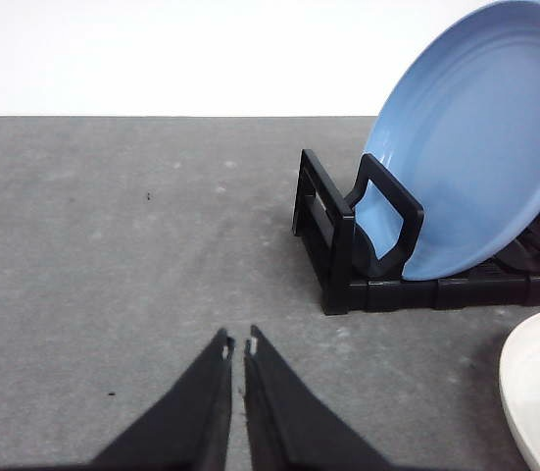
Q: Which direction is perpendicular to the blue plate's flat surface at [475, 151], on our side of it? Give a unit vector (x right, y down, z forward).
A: (-0.92, -0.24, -0.30)
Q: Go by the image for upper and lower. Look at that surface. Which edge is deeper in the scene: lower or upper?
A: Upper
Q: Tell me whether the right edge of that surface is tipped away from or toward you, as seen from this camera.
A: Toward
